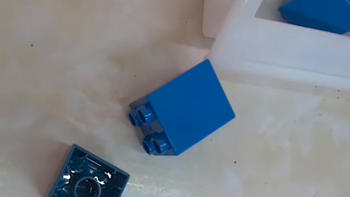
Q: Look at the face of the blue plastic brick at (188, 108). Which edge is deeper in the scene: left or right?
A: right
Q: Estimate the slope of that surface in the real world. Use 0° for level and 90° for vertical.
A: 0°
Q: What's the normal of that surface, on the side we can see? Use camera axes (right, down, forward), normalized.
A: (0.40, -0.14, -0.91)
